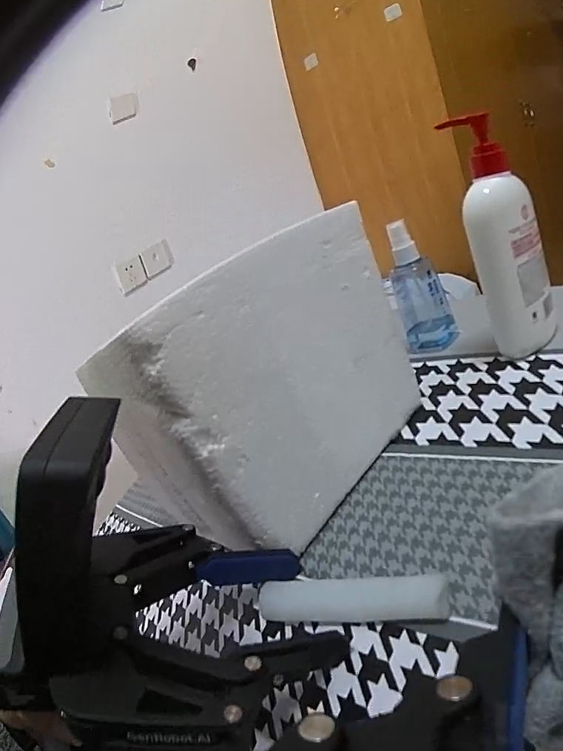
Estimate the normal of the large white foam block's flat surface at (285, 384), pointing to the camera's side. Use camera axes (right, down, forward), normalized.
x=0.56, y=-0.03, z=-0.83
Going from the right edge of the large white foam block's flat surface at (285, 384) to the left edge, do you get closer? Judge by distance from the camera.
yep
